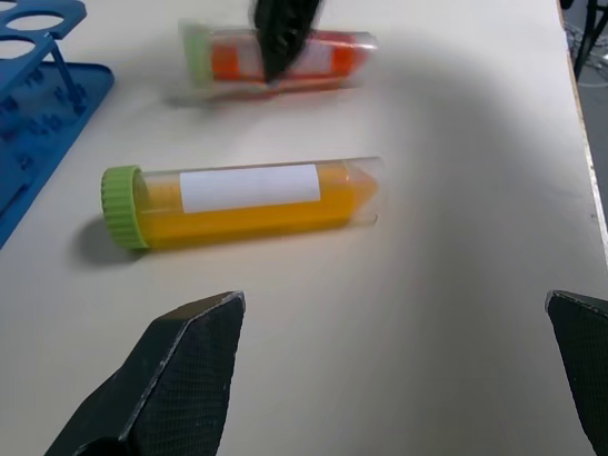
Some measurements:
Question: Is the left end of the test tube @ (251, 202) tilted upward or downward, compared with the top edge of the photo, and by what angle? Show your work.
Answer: Ends: left (103, 216); right (382, 190)
Result: Downward by 5°.

